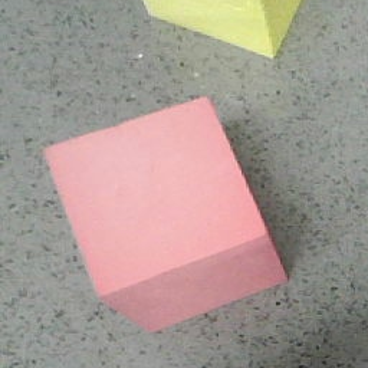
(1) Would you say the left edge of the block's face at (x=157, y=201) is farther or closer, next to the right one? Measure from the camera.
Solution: Farther
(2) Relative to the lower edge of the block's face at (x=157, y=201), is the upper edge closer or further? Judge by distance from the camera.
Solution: Further
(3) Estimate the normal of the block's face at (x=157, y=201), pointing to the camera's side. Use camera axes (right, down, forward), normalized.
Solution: [-0.21, -0.40, -0.89]
